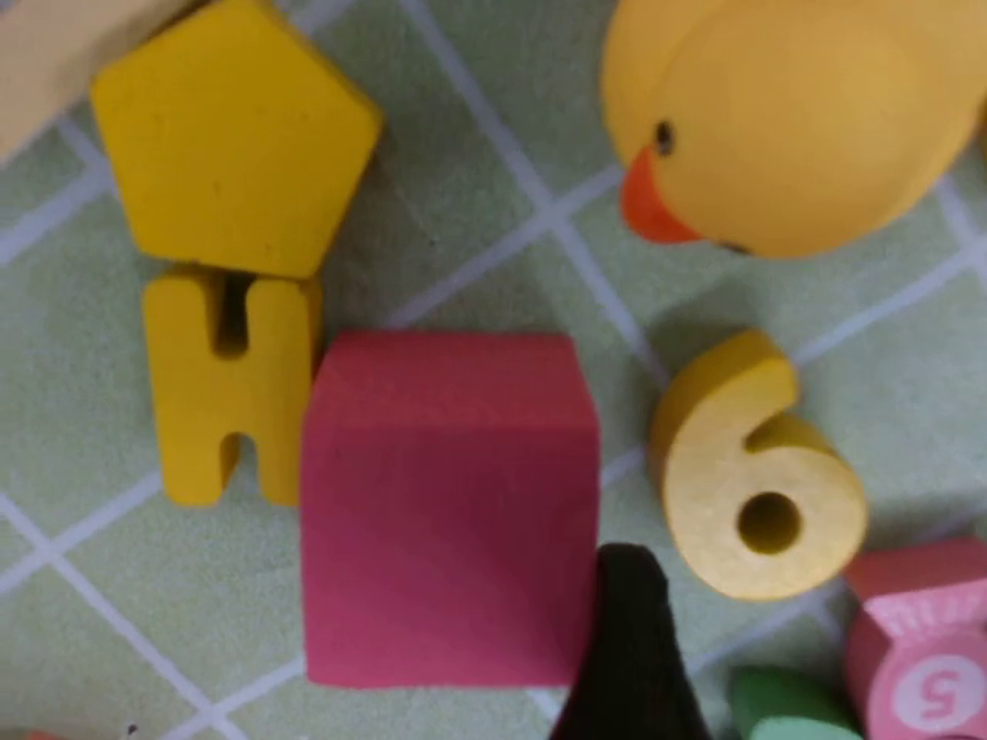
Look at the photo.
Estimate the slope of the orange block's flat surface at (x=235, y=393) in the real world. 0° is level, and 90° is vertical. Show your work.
Normal (right, down, forward): x=-0.02, y=0.32, z=-0.95
Up: x=0.03, y=0.32, z=-0.95
Result: 3°
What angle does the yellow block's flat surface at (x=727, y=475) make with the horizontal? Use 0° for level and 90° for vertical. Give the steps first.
Normal (right, down, forward): x=0.03, y=0.34, z=-0.94
Up: x=0.03, y=0.32, z=-0.95
Result: 1°
